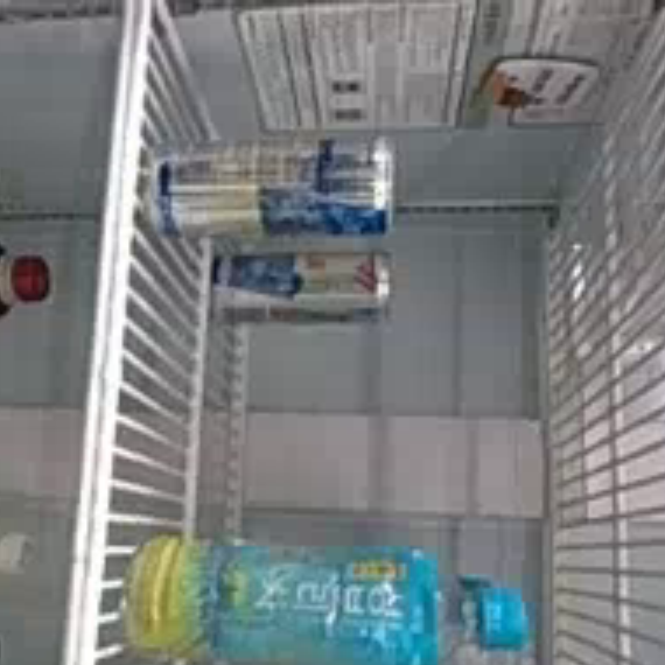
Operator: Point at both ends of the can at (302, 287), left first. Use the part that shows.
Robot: (214, 289) and (390, 286)
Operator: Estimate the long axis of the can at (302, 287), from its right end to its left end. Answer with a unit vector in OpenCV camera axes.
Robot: [-1.00, 0.00, 0.04]
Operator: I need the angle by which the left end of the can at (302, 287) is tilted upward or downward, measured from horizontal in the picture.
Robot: 1° downward.
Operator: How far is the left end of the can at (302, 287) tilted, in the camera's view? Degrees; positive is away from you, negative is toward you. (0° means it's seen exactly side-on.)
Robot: 5
